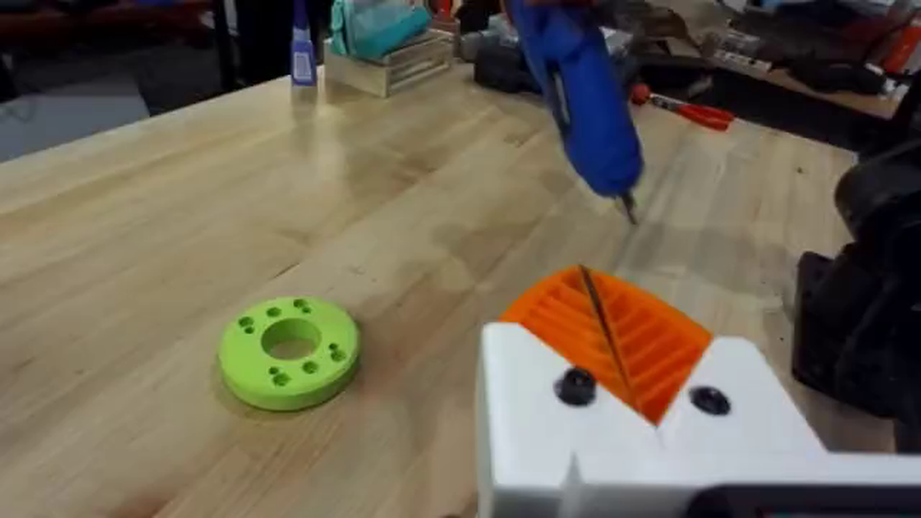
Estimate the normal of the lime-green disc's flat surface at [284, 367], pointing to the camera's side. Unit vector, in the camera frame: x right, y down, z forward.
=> [0.14, -0.78, -0.60]
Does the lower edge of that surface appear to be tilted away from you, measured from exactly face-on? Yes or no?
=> No
